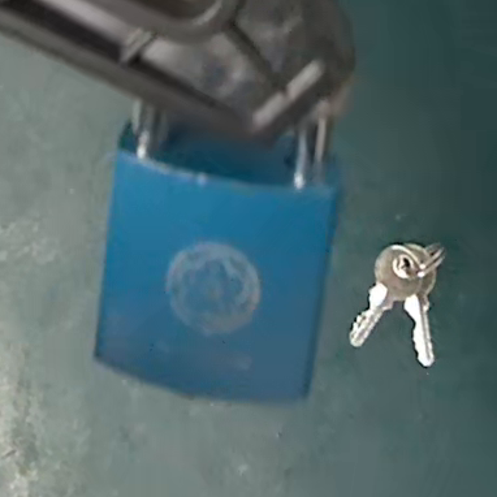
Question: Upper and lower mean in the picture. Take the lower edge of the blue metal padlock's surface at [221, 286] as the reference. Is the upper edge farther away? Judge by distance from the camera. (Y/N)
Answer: N

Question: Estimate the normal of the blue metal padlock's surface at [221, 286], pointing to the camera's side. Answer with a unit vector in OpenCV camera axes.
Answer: x=-0.05, y=0.53, z=-0.85

